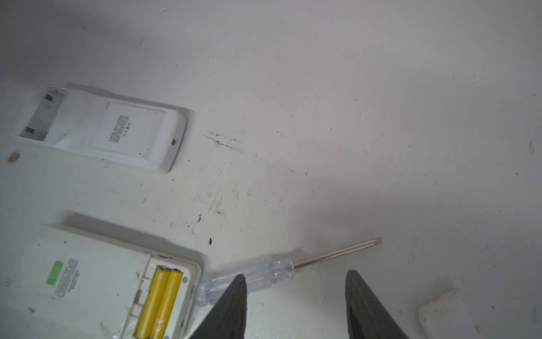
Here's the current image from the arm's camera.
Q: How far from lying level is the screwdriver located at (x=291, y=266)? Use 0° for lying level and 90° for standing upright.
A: 0°
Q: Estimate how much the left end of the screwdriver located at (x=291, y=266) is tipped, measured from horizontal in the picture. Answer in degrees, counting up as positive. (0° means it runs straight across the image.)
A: -15
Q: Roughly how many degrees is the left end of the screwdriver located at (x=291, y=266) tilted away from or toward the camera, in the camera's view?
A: 5° away
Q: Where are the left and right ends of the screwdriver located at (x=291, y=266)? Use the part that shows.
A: (x=194, y=293) and (x=382, y=241)
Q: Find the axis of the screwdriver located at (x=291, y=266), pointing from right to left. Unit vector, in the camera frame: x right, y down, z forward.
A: x=-0.97, y=0.25, z=0.07
